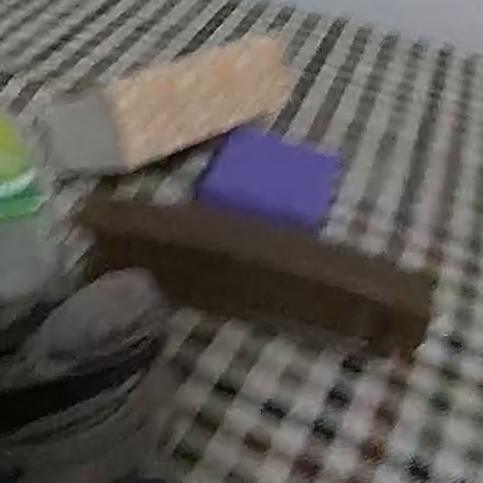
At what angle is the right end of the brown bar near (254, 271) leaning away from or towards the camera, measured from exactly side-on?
3 deg towards
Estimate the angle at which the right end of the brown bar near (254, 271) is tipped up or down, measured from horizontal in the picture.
17 deg down
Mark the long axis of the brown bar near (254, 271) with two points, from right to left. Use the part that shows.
(427, 327) and (77, 218)
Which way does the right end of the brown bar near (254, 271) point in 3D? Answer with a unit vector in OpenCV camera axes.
[0.96, 0.27, -0.08]
